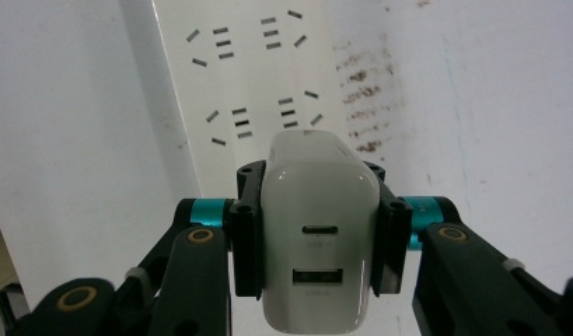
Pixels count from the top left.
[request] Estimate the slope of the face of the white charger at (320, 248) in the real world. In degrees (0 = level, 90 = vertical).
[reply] 7 deg
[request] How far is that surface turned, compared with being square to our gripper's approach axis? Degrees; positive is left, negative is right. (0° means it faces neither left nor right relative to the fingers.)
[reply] 0
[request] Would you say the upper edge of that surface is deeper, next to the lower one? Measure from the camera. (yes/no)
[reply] No
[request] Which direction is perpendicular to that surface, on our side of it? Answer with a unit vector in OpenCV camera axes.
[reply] (0.05, 0.24, -0.97)
